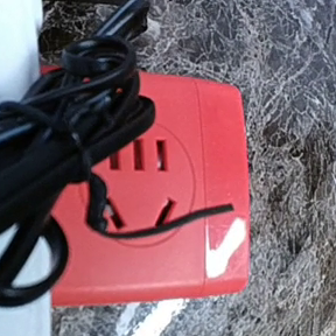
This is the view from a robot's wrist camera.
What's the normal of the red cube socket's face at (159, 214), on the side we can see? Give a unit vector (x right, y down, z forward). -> [0.42, -0.08, -0.91]
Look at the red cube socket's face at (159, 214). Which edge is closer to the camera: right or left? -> The left edge.
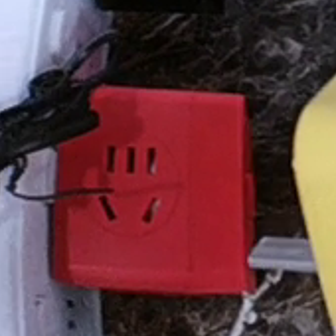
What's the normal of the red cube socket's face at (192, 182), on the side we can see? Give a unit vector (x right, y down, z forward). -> [-0.16, -0.21, -0.96]
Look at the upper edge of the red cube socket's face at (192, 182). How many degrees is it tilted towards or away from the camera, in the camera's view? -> 11° away from the camera.
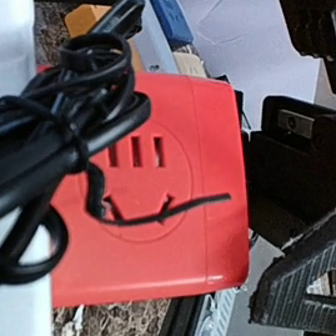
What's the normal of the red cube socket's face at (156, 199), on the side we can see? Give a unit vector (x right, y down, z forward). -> [0.48, -0.16, -0.86]
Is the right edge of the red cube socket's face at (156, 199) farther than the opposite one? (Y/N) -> Y
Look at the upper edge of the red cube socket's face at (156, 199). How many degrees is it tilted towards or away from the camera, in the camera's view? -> 6° away from the camera.
